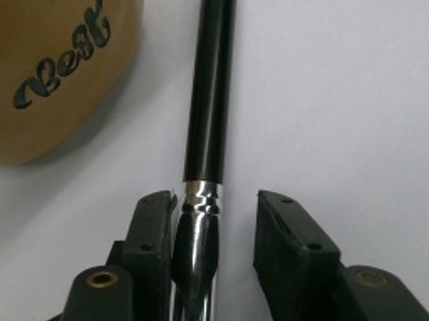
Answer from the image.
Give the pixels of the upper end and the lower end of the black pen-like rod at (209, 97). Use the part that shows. (217, 0) and (203, 182)
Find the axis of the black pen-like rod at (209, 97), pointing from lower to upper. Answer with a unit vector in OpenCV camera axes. x=0.06, y=-0.96, z=0.28
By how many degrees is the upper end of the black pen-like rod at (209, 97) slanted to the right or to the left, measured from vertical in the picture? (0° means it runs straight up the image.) 4° right
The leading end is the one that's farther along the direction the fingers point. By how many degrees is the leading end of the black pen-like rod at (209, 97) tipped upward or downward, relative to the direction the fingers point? 63° up
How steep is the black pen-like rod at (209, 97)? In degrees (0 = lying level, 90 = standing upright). 1°
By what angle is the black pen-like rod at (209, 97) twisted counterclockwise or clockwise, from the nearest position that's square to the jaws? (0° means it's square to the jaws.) 5° CW
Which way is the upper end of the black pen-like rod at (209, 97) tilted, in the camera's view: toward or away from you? away
